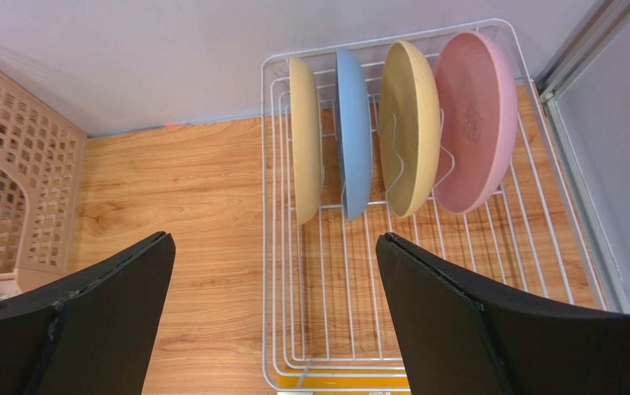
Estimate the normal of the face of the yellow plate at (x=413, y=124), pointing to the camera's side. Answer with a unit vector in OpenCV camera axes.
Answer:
x=-1.00, y=0.04, z=0.03
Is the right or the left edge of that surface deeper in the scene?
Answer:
Left
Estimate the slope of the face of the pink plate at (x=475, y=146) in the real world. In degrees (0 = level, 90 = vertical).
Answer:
85°
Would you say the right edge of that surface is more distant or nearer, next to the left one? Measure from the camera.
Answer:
Nearer
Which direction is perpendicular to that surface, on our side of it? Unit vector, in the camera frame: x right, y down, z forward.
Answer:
x=-1.00, y=-0.07, z=0.02
